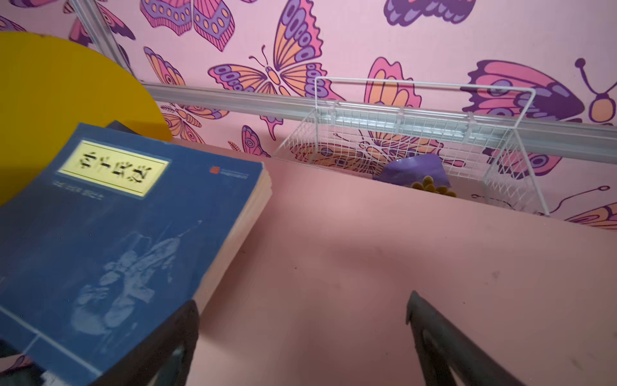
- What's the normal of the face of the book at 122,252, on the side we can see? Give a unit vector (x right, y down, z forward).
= [-0.06, -0.55, -0.83]
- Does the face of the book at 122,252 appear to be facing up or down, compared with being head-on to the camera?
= up
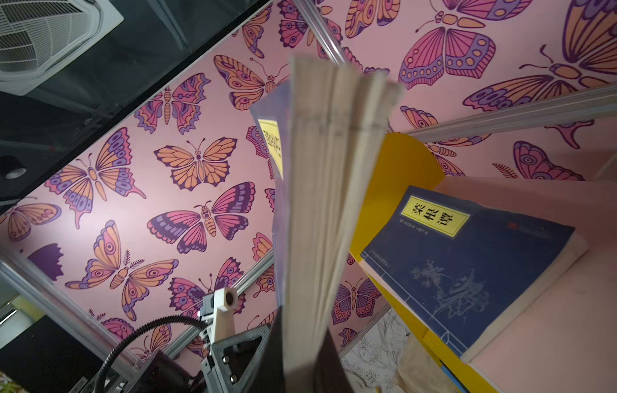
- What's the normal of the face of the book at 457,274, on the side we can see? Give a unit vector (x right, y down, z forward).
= [-0.70, -0.66, -0.28]
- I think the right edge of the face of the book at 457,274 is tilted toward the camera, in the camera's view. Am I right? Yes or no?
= yes
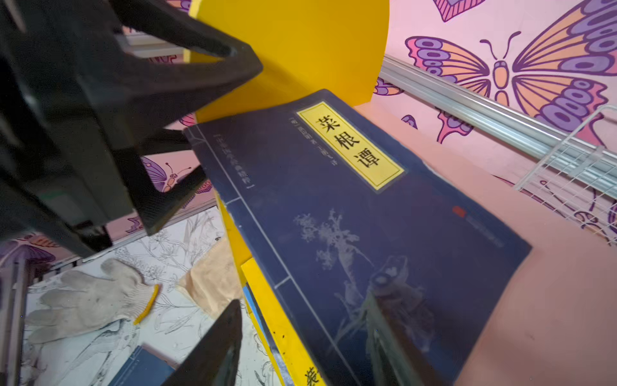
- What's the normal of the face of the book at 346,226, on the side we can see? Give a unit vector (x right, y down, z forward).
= [0.13, -0.60, -0.79]
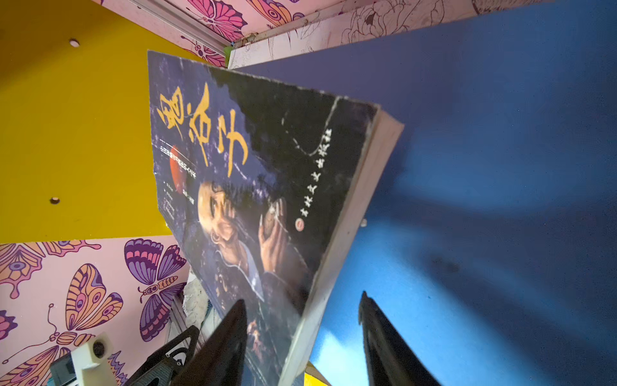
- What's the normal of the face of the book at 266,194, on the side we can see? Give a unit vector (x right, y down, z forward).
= [-0.67, 0.15, -0.72]
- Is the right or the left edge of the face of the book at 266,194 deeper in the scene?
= left
